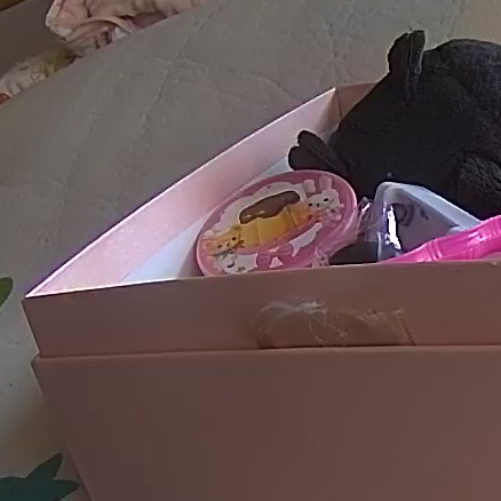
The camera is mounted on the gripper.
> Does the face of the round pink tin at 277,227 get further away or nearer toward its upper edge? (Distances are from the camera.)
further away
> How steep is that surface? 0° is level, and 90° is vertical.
19 deg
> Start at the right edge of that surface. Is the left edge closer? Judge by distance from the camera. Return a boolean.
false
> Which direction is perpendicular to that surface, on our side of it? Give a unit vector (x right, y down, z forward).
x=-0.33, y=-0.74, z=-0.58
